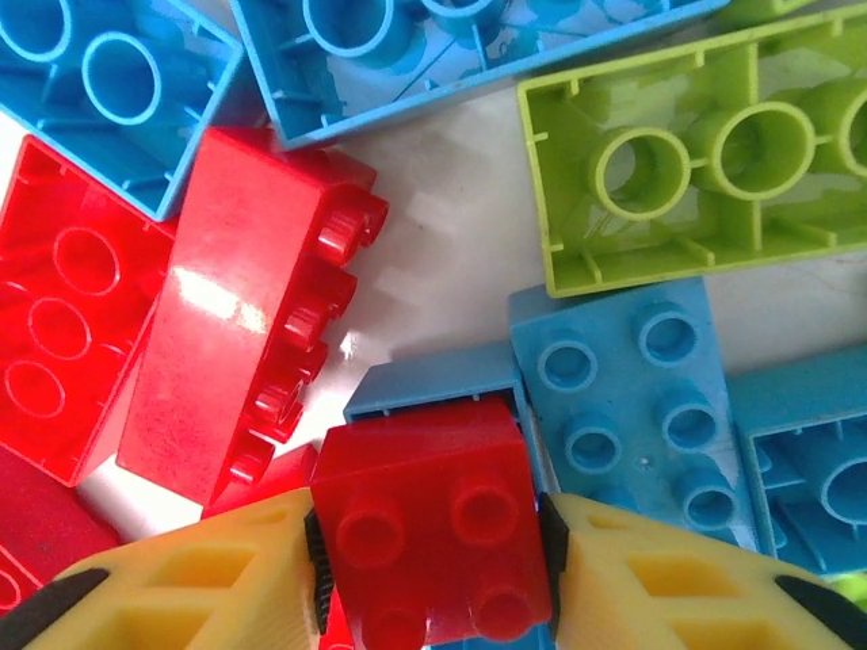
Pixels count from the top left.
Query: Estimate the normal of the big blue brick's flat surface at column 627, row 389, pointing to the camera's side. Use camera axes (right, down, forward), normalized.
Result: x=-0.13, y=0.30, z=-0.95
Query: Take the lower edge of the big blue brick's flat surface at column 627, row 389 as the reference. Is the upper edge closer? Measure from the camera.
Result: Yep.
